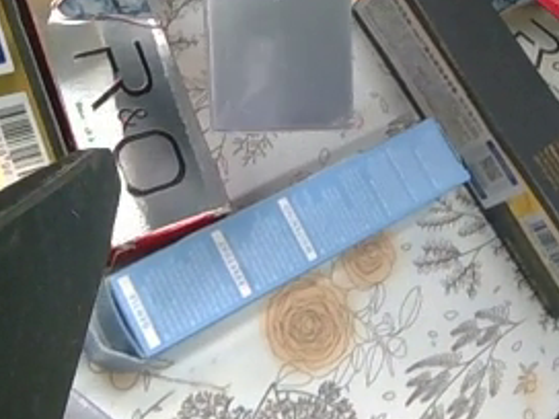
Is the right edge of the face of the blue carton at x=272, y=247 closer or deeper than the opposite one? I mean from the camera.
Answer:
Deeper.
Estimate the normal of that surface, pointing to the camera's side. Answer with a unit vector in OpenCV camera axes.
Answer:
x=0.31, y=-0.24, z=-0.92
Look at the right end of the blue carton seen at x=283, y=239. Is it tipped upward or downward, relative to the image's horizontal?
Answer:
Up.
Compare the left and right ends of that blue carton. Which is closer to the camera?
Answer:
Left.
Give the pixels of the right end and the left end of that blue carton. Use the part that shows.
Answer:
x=453, y=148 and x=99, y=337
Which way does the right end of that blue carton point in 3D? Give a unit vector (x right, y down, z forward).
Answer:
x=0.83, y=-0.41, z=0.38
